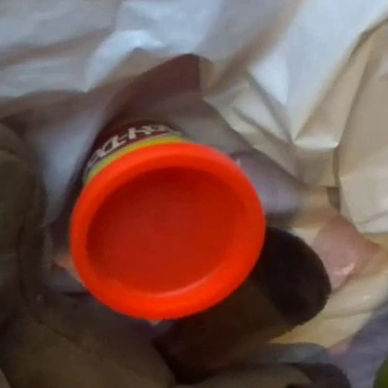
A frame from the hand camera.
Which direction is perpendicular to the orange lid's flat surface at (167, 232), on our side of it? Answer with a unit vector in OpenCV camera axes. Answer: (0.20, 0.32, -0.93)
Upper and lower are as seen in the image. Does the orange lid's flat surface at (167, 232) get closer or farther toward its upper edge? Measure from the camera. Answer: Closer.
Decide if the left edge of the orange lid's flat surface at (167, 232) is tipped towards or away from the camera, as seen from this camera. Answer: Towards.
